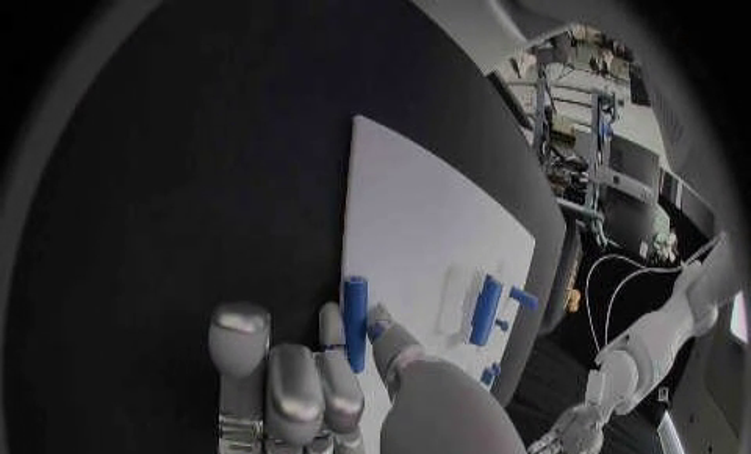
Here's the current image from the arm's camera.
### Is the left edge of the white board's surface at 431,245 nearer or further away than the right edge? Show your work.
Normal (right, down, forward): (0.57, 0.07, -0.82)
Result: Nearer

